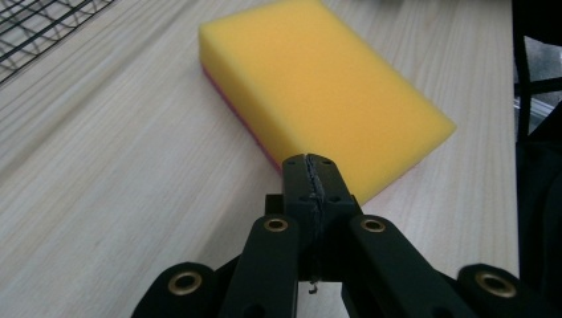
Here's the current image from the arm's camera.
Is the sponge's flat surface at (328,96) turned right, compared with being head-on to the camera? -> yes
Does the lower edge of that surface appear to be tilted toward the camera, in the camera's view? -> yes
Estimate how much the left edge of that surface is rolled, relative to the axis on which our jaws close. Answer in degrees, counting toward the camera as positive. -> 9
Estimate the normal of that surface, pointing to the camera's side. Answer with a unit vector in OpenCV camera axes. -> [0.15, -0.43, -0.89]
